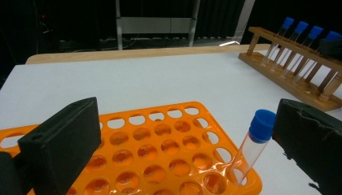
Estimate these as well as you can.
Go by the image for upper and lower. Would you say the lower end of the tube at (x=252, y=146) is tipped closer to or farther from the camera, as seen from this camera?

farther

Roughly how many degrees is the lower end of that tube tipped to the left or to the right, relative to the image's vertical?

left by 28°

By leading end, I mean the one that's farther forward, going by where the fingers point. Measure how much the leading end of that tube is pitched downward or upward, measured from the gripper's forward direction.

down by 71°

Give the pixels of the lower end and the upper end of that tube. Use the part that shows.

(x=232, y=181) and (x=270, y=111)

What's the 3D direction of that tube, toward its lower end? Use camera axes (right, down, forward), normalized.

(-0.07, 0.81, 0.59)

